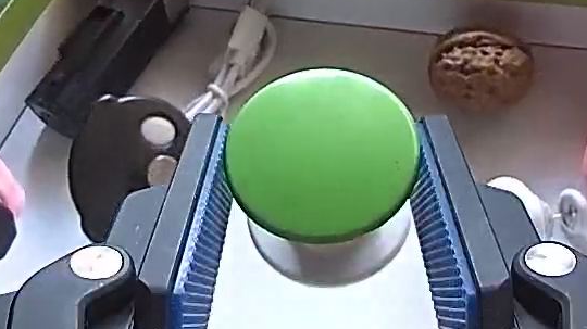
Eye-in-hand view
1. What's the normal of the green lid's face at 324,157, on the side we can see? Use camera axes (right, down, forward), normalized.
x=-0.12, y=-0.39, z=-0.91
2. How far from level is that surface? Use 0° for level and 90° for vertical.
10 deg
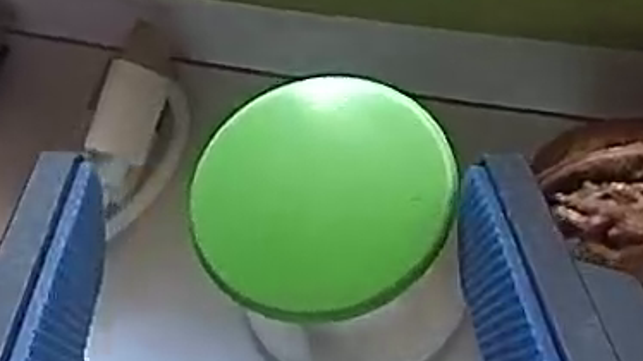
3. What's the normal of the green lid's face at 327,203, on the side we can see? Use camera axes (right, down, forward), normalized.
x=-0.19, y=-0.41, z=-0.89
